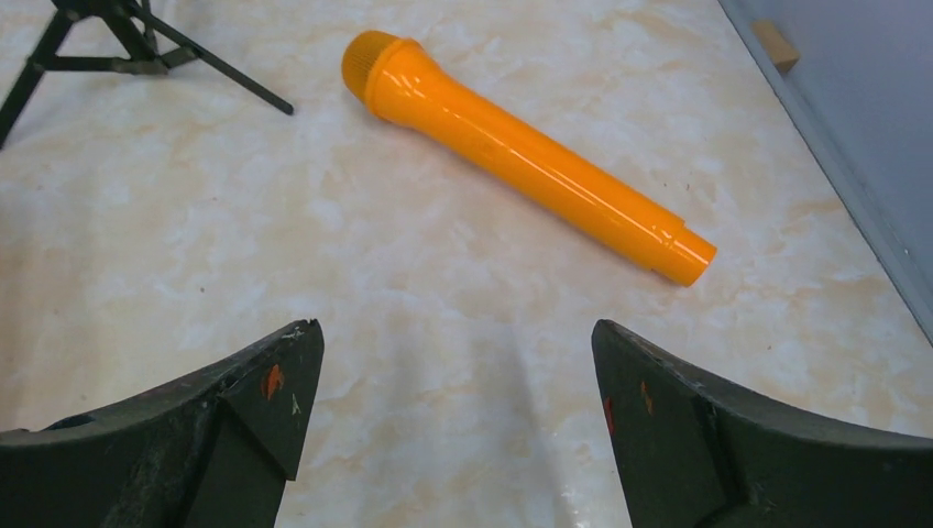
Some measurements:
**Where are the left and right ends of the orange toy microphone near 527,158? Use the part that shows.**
348,46 and 704,270

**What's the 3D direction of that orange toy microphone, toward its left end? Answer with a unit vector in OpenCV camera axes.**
[-0.80, -0.56, 0.21]

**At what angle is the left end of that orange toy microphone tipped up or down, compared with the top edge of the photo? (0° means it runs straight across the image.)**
32° up

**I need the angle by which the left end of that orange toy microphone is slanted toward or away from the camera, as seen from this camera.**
15° away

